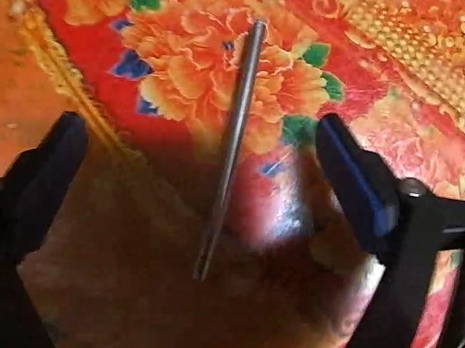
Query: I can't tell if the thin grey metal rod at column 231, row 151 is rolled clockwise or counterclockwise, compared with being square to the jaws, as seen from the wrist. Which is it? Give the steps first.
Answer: Ends: upper column 257, row 19; lower column 200, row 279
Axis, lower to upper (right, down, forward): (0.20, -0.98, 0.07)
Fingers: (-0.09, -0.65, 0.75)
Result: clockwise
